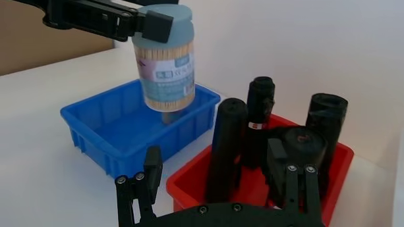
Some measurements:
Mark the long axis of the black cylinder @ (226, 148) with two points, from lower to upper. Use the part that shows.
(217, 204) and (235, 98)
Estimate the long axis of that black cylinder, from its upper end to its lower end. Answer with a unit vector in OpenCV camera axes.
x=-0.08, y=0.82, z=0.57
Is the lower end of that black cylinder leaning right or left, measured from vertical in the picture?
left
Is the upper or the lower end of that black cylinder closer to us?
upper
